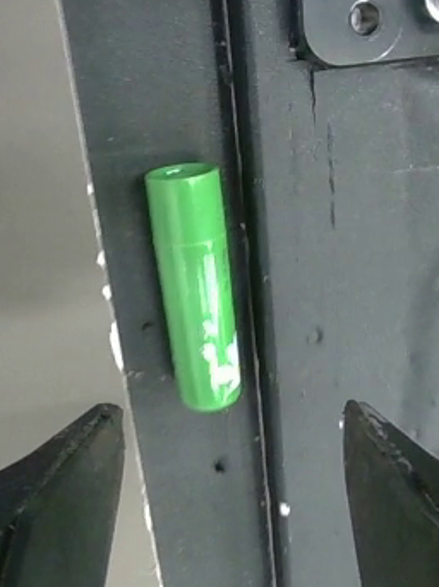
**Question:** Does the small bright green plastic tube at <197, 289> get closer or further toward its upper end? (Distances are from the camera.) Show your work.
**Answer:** Ends: upper <178, 164>; lower <216, 412>
Axis, lower to upper (right, down, forward): x=-0.12, y=-0.91, z=-0.39
Result: Closer

